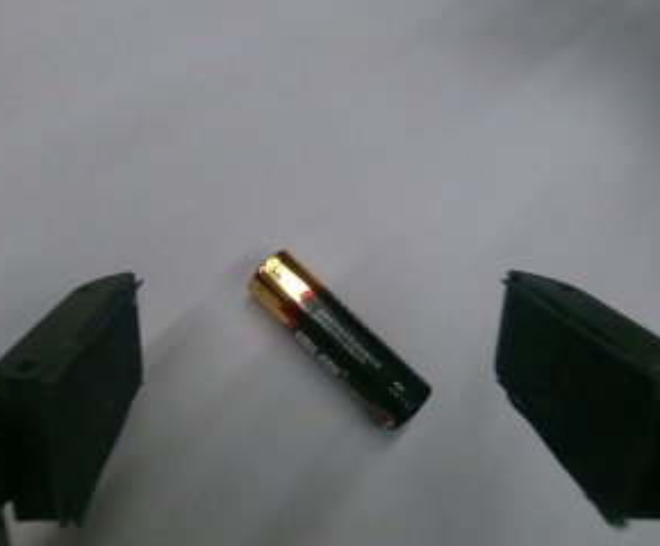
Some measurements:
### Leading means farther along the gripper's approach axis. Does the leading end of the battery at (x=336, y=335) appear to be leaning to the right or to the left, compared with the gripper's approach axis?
to the left

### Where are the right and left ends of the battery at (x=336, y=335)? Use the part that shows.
(x=414, y=413) and (x=262, y=262)

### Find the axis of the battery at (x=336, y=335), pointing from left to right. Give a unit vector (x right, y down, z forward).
x=0.71, y=0.68, z=-0.16

